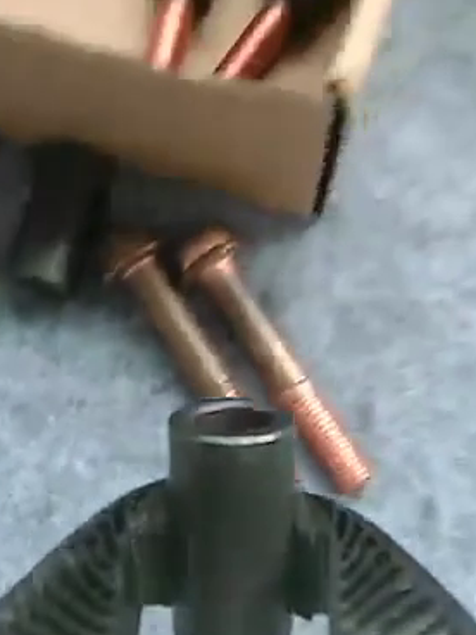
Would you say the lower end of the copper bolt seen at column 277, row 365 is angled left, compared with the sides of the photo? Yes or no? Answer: no
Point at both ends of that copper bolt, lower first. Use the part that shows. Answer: column 361, row 490 and column 193, row 239
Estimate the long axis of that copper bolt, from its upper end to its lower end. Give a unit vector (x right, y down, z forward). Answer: [0.55, 0.83, -0.11]
